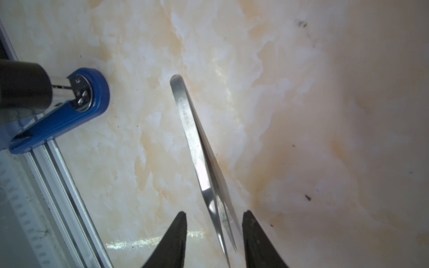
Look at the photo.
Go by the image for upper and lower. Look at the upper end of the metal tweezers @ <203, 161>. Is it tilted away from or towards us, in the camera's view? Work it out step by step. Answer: Ends: upper <174, 75>; lower <238, 262>
Axis, lower to upper (right, down, forward): [-0.33, -0.94, -0.08]
Result: Towards
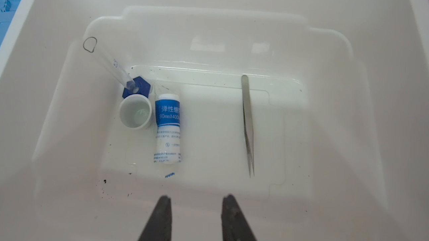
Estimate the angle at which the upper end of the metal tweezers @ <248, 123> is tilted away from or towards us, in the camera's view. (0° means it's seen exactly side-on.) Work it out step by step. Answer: Ends: upper <244, 74>; lower <252, 176>
Axis, lower to upper (right, down, forward): [-0.02, -0.98, 0.20]
Result: 11° away
